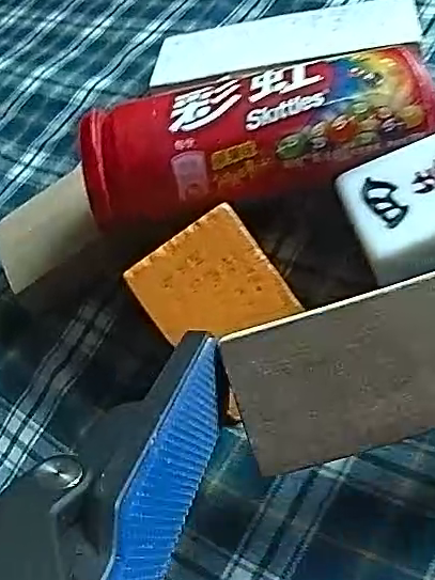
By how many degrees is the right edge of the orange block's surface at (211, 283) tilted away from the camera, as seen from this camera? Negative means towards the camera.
5
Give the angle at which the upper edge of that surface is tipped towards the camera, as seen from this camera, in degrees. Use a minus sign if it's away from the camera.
0
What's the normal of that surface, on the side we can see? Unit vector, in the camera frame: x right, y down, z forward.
x=0.09, y=0.01, z=-1.00
